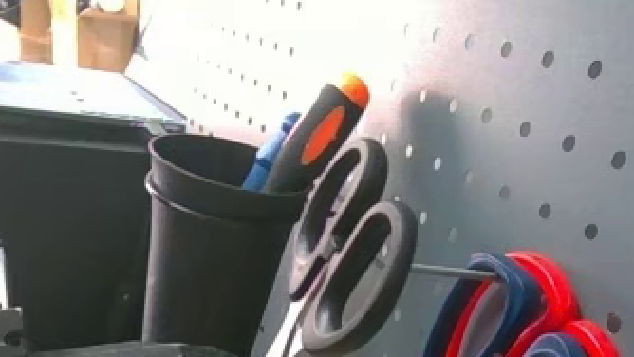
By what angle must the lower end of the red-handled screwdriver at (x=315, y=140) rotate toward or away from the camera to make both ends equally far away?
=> Turn it 2° toward the camera.
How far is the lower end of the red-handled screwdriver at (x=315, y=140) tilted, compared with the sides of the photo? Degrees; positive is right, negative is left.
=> -38
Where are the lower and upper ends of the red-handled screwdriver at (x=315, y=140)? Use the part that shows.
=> (x=271, y=196) and (x=361, y=80)
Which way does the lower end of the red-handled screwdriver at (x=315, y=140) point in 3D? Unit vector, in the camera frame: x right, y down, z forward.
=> [-0.64, 0.77, 0.06]
